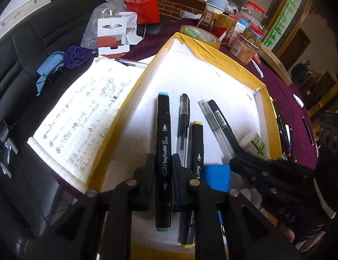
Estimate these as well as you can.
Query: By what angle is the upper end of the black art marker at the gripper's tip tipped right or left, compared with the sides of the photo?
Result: 0 degrees
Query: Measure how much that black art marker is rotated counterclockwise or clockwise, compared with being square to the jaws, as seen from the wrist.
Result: 0 degrees
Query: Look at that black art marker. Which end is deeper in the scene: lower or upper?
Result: The upper end
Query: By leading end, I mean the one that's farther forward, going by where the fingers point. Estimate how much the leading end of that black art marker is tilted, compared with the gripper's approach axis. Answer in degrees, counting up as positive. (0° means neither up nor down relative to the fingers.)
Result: 47
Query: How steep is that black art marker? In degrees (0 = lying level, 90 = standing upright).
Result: 1 degree
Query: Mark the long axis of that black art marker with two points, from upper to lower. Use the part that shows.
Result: 163,92 and 163,231
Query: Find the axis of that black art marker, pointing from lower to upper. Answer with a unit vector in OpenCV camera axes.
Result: x=-0.02, y=-0.91, z=0.42
